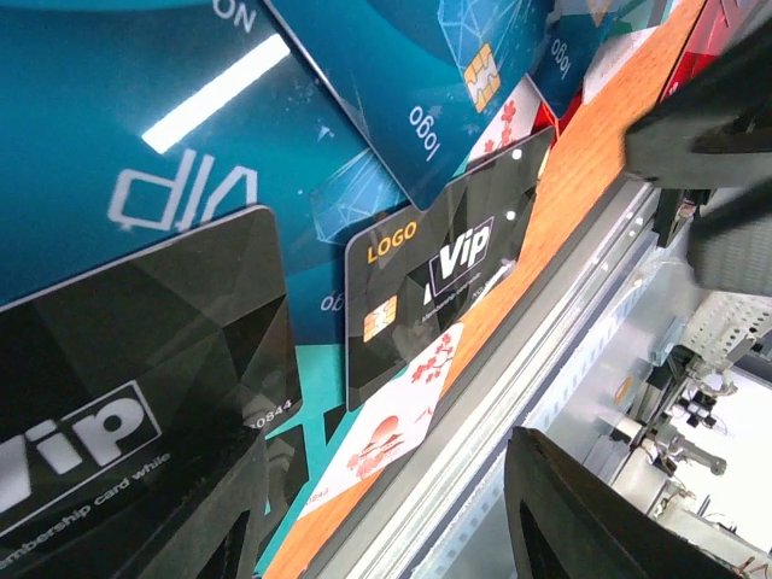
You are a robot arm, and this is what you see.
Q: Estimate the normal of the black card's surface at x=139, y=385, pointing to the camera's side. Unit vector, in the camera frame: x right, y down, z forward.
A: x=0.70, y=0.47, z=-0.54
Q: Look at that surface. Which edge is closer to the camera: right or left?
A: The left edge.
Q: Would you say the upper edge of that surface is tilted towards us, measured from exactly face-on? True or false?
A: True.
